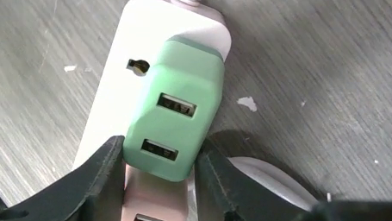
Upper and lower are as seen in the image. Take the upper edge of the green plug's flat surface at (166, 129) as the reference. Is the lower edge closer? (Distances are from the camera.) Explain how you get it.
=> Normal (right, down, forward): (0.00, 0.34, -0.94)
Result: no
